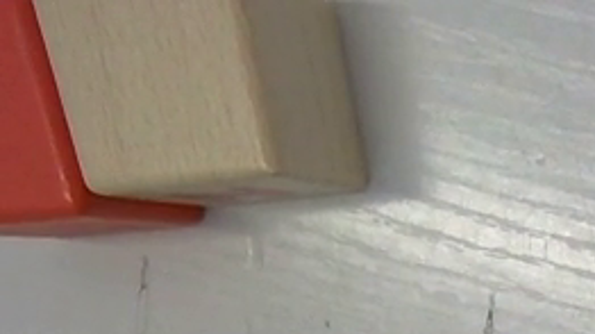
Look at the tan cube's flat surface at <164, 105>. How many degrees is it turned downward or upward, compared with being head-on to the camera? 6° up
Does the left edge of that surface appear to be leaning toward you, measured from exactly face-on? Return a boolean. false
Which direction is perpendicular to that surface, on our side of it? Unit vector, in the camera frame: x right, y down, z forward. [-0.46, -0.06, -0.88]
